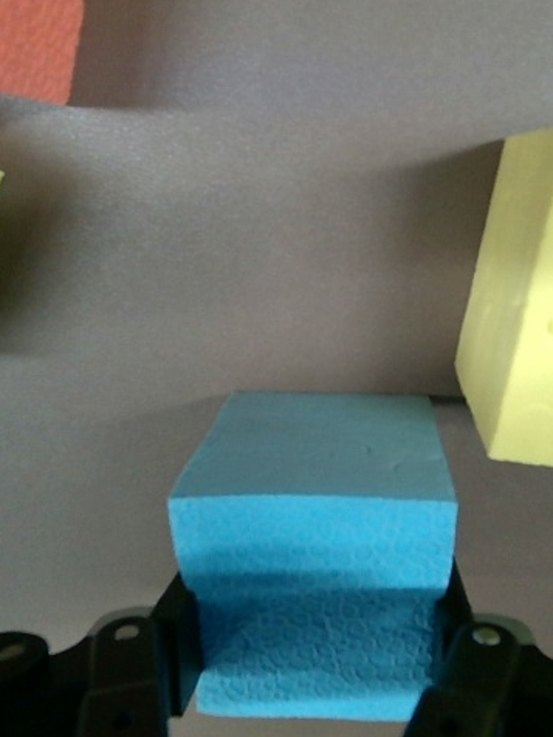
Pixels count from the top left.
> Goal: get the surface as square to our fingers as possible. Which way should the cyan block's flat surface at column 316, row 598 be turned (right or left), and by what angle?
Turn it right by 1 degree.
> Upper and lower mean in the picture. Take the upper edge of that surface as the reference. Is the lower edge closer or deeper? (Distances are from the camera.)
Deeper.
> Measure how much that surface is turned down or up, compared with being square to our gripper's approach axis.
Down by 13 degrees.
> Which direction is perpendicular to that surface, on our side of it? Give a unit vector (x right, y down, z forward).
[-0.14, 0.31, -0.94]
